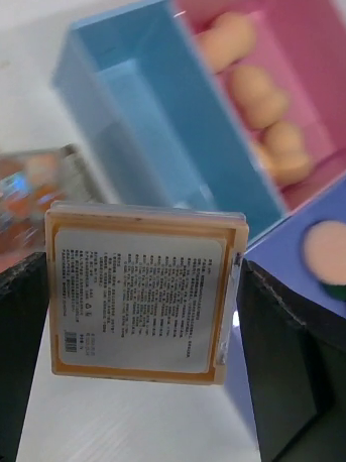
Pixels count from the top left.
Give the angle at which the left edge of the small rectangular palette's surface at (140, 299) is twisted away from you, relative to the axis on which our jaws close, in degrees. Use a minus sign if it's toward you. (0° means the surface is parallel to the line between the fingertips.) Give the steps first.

Normal (right, down, forward): (0.05, 0.38, -0.92)
Line between the fingertips: (1.00, 0.01, 0.03)
Result: -2

